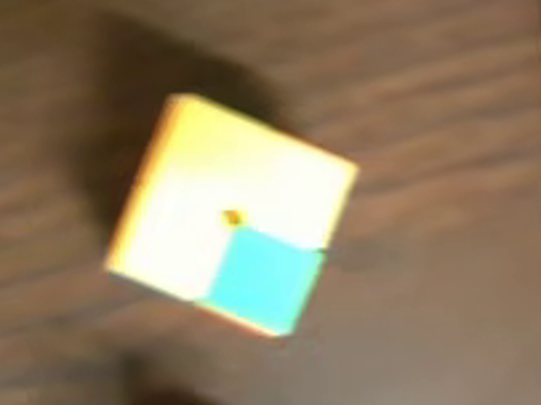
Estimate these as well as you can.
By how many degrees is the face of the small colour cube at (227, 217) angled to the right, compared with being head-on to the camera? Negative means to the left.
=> 5
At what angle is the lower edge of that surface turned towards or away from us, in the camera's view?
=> Towards by 3 degrees
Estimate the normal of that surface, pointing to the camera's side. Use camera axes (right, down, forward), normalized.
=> x=0.13, y=-0.06, z=-0.99
